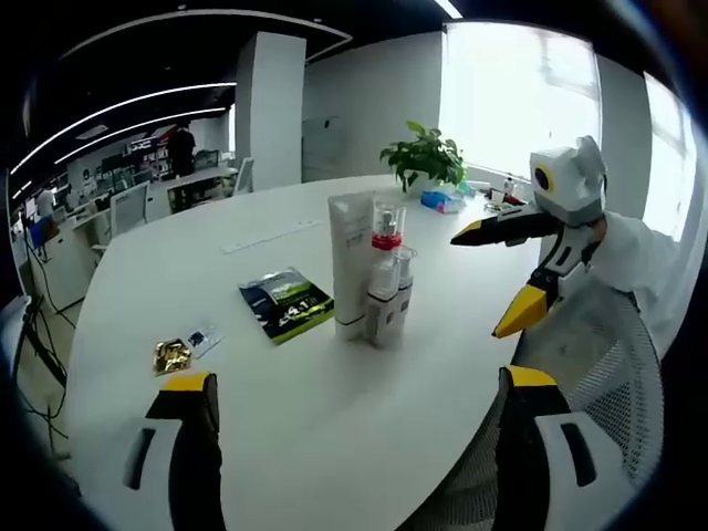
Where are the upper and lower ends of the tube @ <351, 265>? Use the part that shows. <355, 191> and <347, 340>
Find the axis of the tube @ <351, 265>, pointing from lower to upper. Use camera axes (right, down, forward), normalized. [0.05, -0.90, -0.44]
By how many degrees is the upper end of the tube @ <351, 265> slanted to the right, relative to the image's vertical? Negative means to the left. 3
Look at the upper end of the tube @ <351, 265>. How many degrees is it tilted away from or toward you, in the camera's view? 29 degrees toward.
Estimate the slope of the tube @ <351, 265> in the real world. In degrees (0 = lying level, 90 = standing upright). 86 degrees.
